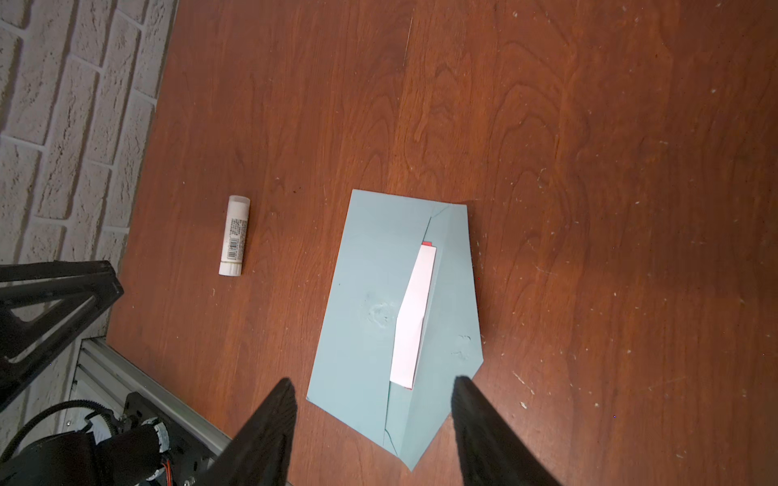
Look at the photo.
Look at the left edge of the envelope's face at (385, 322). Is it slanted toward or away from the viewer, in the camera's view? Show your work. Normal (right, down, forward): [-0.39, -0.11, -0.91]
Result: Away.
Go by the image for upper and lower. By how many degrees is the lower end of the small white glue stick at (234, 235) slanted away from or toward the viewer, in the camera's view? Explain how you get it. Ends: lower (228, 276); upper (241, 196)
Axis, upper to lower (right, down, forward): [-0.10, 0.99, -0.09]
Result: 3 deg toward.
